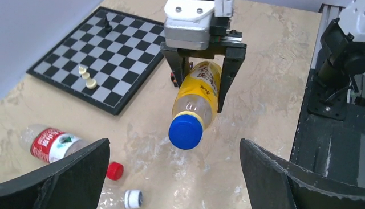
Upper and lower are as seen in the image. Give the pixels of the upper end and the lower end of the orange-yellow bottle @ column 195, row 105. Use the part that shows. column 210, row 61 and column 181, row 149
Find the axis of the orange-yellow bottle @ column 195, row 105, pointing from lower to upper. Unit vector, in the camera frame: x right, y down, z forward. [0.23, -0.56, 0.80]
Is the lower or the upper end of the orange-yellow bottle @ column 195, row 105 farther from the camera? the upper end
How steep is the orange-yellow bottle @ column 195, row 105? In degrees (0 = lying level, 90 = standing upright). 22°
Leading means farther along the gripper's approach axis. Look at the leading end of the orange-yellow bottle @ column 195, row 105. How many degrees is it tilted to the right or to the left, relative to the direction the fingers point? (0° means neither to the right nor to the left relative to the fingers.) 14° to the right
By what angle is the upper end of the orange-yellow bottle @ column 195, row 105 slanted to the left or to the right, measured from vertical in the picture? 18° to the right
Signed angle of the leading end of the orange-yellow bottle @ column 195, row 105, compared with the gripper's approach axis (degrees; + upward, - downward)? -12
